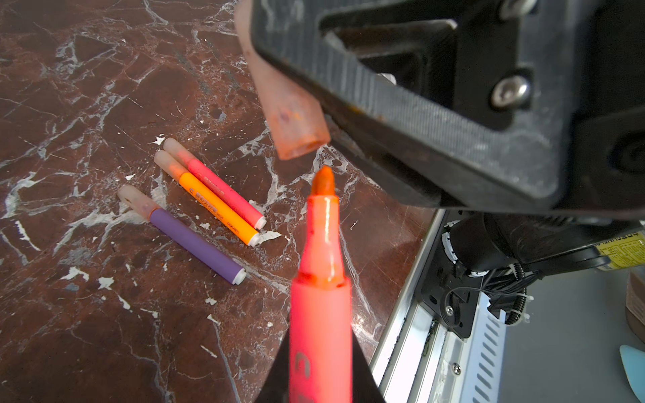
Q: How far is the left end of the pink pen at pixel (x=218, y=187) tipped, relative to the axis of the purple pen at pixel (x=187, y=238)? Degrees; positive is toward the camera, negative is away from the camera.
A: -2
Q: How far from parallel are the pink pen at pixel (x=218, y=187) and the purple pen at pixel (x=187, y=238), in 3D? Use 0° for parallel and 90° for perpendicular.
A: 4 degrees
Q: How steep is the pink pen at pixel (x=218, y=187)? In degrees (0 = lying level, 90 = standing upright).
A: 0 degrees
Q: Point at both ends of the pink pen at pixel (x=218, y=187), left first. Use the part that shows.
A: (x=164, y=140) and (x=263, y=226)
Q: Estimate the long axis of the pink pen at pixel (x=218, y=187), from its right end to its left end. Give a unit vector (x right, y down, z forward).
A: [-0.79, -0.61, 0.07]
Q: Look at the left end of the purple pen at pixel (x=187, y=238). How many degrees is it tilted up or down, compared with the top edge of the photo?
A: Up by 37 degrees
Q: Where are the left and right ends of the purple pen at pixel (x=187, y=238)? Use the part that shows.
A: (x=120, y=187) and (x=243, y=280)
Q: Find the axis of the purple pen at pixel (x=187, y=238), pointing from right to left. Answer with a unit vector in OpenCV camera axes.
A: [-0.82, -0.57, 0.02]
